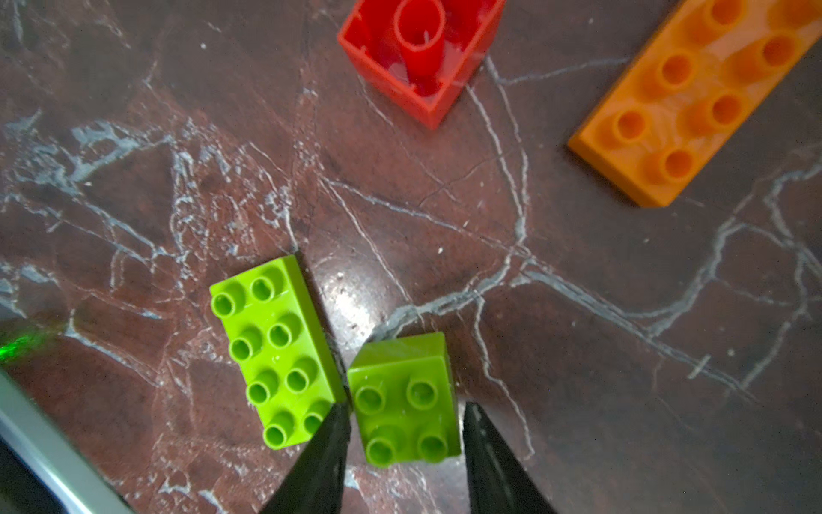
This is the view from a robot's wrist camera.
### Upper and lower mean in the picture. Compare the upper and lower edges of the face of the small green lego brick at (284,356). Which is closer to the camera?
the upper edge

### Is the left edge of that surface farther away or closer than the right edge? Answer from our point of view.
farther away

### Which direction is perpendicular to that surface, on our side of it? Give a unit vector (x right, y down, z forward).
[-0.08, 0.12, -0.99]

